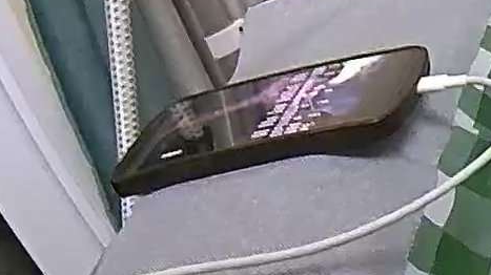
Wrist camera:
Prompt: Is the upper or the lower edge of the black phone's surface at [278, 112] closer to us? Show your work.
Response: Normal (right, down, forward): [-0.37, -0.83, -0.41]
Result: The lower edge.

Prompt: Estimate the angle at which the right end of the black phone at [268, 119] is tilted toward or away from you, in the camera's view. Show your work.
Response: Ends: right [432, 81]; left [110, 172]
Axis, left to right (right, down, forward): [0.89, -0.20, -0.41]
Result: Toward me by 23°.

